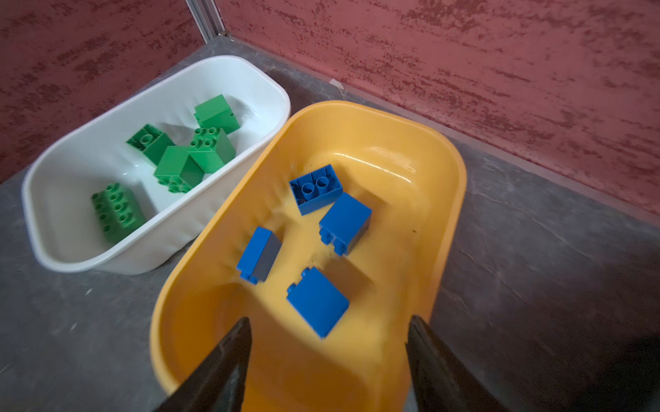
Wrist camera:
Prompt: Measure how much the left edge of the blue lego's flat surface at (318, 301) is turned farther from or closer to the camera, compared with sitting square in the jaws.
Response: 6° farther

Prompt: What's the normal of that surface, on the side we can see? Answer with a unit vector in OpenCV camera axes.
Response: [-0.08, -0.46, -0.88]

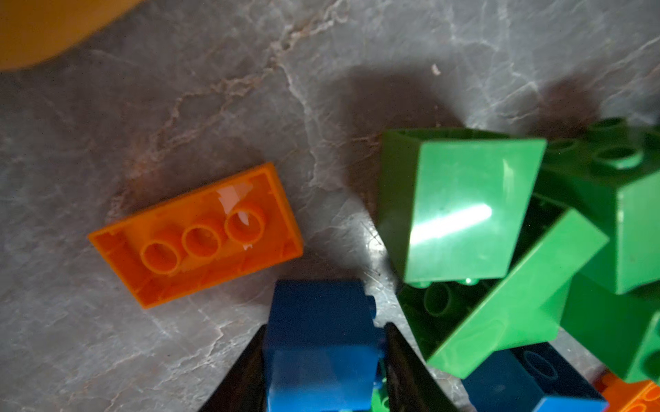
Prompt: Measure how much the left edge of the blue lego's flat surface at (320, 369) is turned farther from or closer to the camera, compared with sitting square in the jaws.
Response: 4° closer

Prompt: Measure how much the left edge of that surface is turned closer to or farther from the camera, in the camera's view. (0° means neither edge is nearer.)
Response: 6° closer

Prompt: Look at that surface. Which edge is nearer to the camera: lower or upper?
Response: upper

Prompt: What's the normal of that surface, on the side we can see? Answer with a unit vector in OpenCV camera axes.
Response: [0.10, 0.27, -0.96]

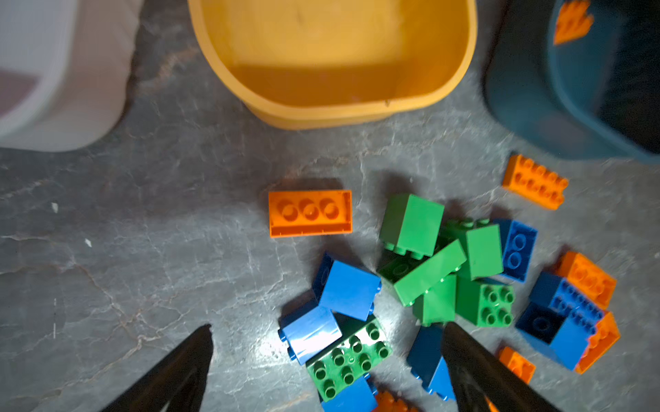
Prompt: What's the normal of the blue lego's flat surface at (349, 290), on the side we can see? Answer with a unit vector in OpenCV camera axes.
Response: [0.23, 0.02, -0.97]

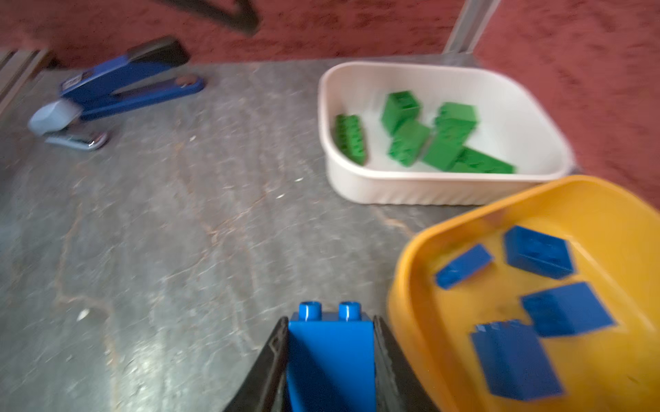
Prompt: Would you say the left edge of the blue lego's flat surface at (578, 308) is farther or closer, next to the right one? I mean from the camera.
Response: closer

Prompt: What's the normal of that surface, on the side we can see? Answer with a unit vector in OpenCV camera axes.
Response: [0.07, -0.49, -0.87]

